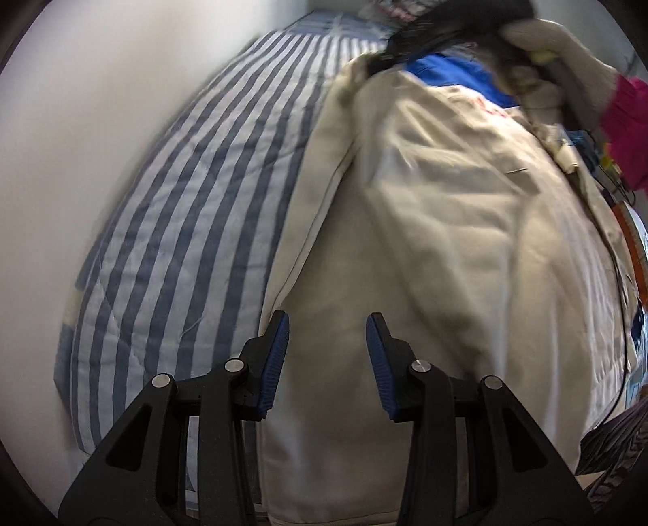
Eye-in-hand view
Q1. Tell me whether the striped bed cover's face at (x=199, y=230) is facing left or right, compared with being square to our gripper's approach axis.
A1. right

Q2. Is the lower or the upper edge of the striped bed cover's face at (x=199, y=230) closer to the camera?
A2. lower

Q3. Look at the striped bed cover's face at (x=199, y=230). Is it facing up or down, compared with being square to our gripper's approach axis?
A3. up

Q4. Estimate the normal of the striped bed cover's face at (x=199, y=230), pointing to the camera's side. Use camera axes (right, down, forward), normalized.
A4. [0.20, -0.40, -0.89]

